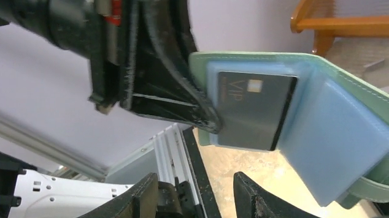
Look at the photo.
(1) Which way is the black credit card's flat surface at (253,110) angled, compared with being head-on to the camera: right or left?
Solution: left
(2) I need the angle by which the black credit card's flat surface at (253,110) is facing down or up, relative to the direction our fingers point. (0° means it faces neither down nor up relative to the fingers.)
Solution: 2° down
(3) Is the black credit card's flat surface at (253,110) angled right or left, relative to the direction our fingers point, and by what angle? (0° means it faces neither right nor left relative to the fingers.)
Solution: 17° left
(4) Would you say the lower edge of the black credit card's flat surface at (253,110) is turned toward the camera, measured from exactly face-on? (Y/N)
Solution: N
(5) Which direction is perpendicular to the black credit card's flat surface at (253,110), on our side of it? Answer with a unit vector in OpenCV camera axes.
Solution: x=-0.29, y=0.66, z=-0.69
